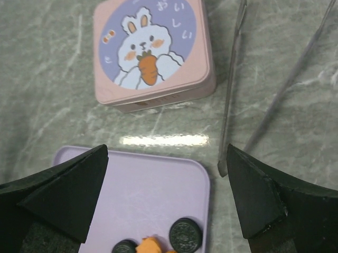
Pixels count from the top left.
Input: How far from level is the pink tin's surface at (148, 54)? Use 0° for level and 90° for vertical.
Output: 3 deg
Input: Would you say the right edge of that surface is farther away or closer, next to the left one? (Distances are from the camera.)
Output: closer
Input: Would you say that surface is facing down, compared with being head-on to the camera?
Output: no
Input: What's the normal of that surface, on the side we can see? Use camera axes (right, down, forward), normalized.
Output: x=-0.35, y=-0.16, z=-0.92
